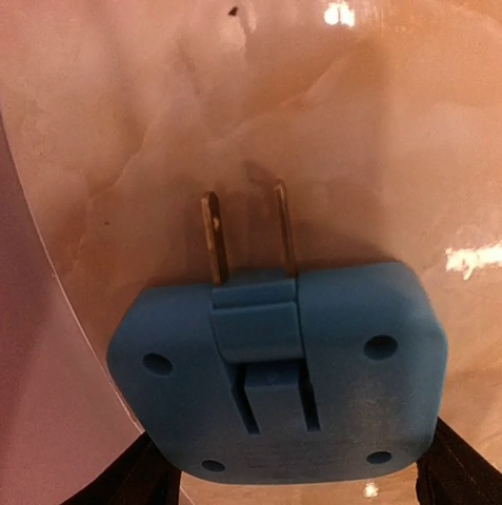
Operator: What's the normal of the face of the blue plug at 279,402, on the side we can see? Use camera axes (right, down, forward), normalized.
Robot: (-0.13, 0.44, -0.89)
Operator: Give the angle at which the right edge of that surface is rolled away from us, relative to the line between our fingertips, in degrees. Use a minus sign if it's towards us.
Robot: -2
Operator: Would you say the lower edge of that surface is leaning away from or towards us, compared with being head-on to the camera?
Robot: away from us
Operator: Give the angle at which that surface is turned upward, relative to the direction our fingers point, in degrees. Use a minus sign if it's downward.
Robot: 0
